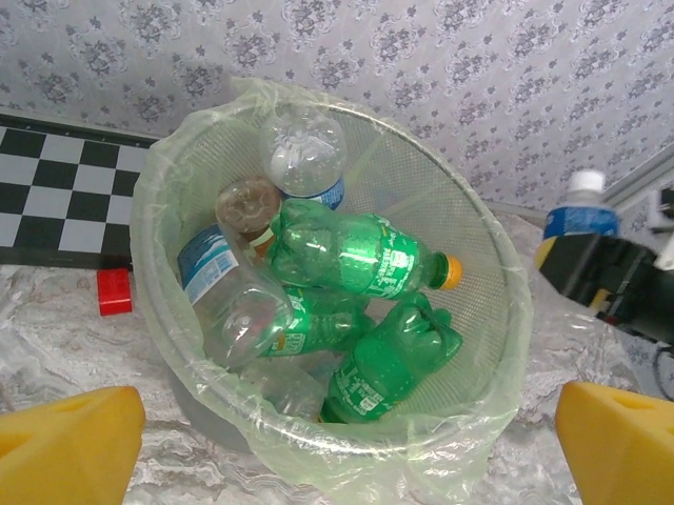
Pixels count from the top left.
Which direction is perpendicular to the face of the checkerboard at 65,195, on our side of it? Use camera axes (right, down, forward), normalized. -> (0.35, -0.49, -0.80)
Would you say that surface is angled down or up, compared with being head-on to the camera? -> Up.
